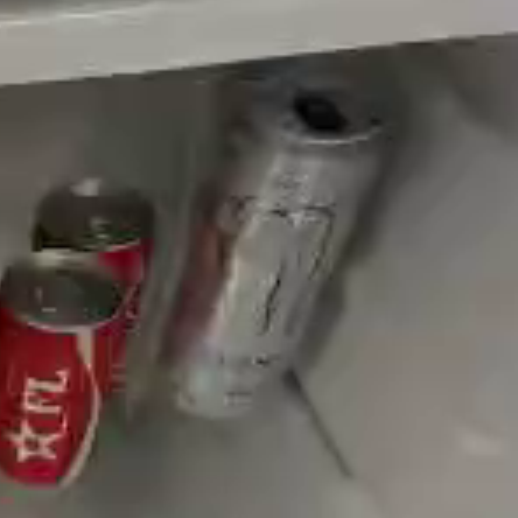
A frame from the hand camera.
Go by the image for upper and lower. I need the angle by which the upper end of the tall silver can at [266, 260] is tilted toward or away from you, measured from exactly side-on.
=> 28 deg toward me
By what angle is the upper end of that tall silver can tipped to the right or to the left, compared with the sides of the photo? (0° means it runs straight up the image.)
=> 22 deg to the right
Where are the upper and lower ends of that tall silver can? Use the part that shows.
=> [339, 76] and [201, 419]
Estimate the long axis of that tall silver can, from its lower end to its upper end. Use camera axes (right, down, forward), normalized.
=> [0.28, -0.85, -0.45]
